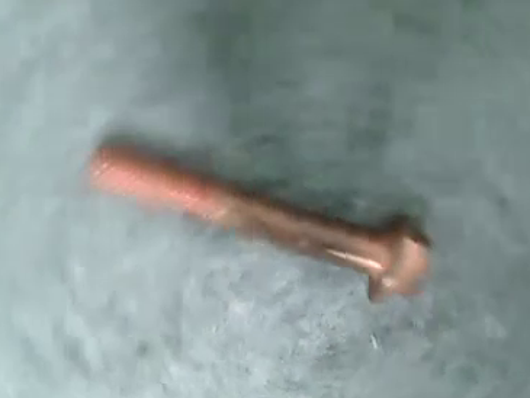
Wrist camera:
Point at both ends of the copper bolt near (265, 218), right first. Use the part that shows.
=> (427, 272) and (90, 161)
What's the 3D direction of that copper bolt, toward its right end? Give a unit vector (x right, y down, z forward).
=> x=0.95, y=0.31, z=0.05
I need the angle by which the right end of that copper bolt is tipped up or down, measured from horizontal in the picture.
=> 18° down
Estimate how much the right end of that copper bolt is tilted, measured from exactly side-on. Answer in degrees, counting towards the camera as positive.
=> -4
